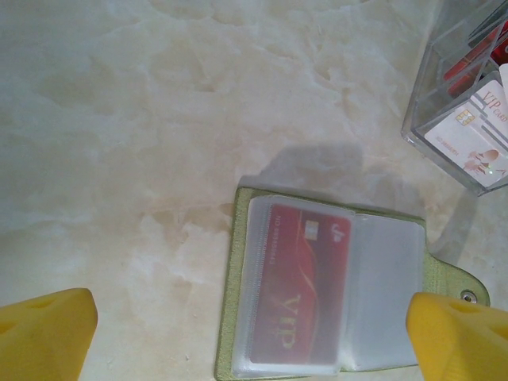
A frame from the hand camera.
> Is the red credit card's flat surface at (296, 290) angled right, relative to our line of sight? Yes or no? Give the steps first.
Normal (right, down, forward): [0.38, -0.04, -0.93]
Result: Yes.
